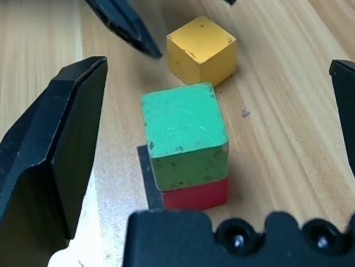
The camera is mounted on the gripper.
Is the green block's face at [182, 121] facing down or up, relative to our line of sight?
up
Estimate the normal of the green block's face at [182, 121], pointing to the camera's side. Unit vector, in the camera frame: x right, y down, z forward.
[-0.08, -0.56, -0.83]
